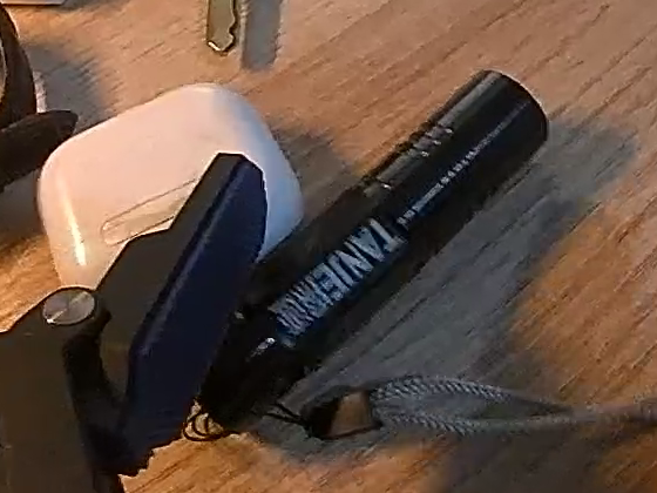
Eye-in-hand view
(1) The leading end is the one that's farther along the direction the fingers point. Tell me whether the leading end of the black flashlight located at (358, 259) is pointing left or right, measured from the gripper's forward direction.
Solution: right
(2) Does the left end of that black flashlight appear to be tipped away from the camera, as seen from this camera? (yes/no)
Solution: no
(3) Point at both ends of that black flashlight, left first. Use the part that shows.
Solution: (188, 421) and (525, 87)
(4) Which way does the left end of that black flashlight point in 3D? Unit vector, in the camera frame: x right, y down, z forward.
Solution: (-0.70, 0.68, -0.22)
